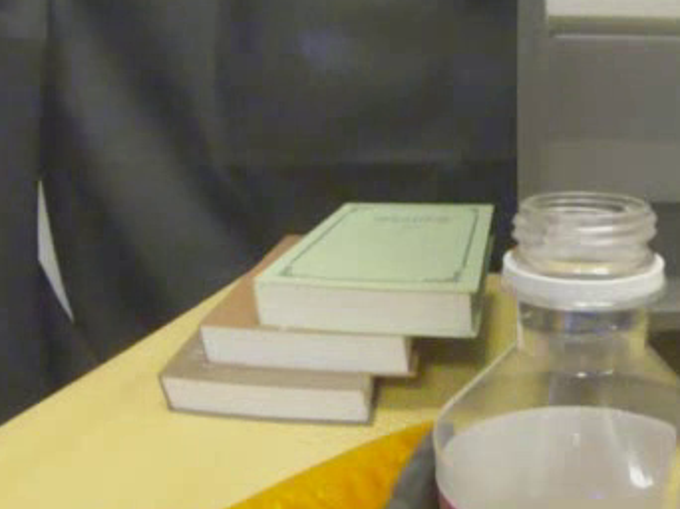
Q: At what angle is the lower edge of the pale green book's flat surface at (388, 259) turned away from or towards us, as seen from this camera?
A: 70° towards us.
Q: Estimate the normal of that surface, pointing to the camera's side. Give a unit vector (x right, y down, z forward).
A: [-0.07, -0.94, -0.33]
